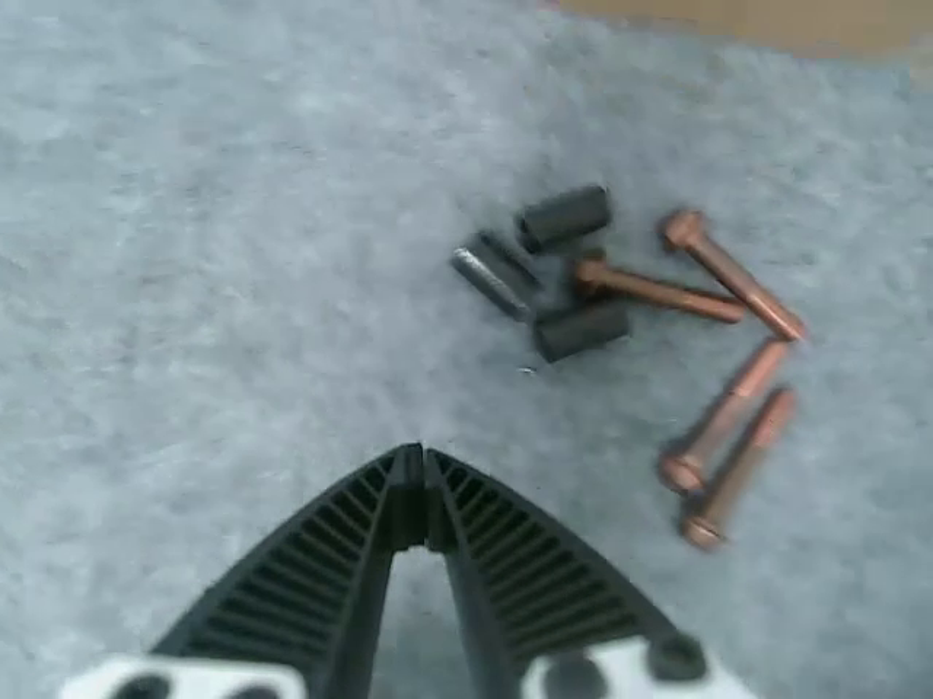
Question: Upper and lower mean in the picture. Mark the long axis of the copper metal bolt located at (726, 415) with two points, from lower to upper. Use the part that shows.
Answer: (672, 489) and (781, 339)

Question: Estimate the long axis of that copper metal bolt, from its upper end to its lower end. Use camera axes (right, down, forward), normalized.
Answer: [-0.63, 0.75, -0.19]

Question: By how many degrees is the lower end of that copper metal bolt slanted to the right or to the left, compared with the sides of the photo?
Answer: 36 degrees left

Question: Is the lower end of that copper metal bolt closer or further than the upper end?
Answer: closer

